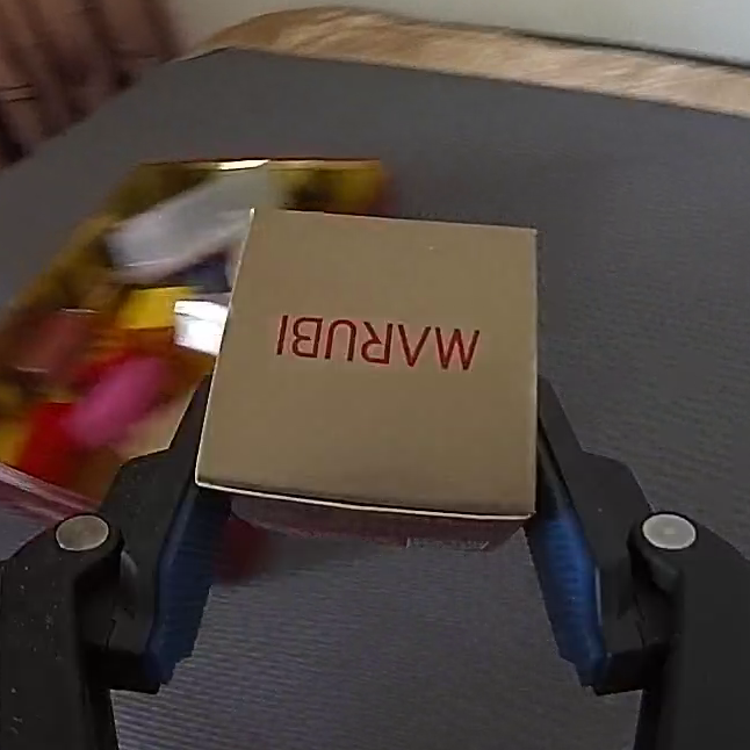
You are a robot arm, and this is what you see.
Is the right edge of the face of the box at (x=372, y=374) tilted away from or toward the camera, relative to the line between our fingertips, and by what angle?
0°

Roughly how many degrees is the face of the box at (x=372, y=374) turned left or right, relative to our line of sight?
0°

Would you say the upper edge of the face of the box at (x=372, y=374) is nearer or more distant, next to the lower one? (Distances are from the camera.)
more distant

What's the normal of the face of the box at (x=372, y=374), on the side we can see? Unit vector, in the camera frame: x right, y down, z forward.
(0.00, -0.26, -0.96)

